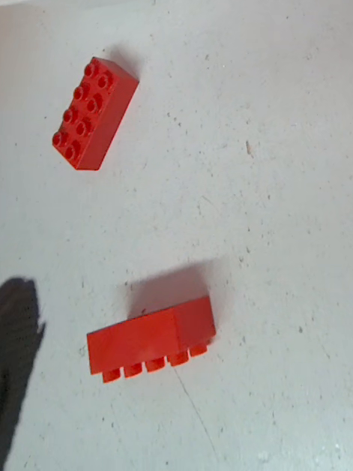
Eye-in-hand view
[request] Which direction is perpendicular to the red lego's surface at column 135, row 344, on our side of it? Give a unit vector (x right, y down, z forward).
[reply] [-0.63, 0.06, -0.77]
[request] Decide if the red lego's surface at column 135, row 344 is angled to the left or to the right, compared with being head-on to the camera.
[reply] to the left
